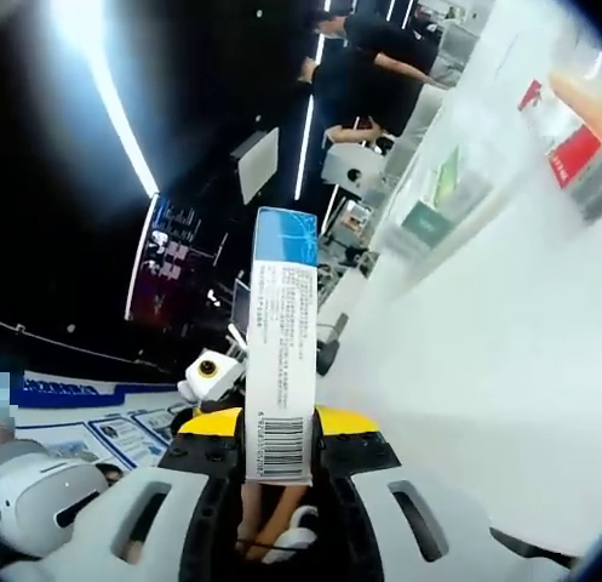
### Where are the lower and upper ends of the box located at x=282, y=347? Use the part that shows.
x=277, y=484 and x=286, y=208

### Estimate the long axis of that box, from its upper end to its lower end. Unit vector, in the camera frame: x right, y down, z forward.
[-0.01, 0.96, -0.30]

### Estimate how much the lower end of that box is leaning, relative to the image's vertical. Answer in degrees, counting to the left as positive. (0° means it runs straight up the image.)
2

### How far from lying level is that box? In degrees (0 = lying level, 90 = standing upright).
29 deg

